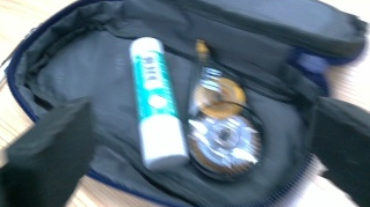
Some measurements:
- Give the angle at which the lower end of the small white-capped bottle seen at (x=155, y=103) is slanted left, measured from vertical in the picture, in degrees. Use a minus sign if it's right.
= -8
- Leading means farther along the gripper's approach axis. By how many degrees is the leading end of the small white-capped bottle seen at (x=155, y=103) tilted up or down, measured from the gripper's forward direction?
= up by 37°
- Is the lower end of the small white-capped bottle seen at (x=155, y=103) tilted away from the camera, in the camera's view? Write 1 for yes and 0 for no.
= 0
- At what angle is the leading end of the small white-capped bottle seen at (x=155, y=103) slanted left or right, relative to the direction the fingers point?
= left by 13°
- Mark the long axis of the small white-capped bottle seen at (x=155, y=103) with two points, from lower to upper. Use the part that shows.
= (x=165, y=170) and (x=146, y=37)
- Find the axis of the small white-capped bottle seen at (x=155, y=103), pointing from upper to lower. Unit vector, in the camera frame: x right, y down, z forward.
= [0.19, 0.83, -0.53]
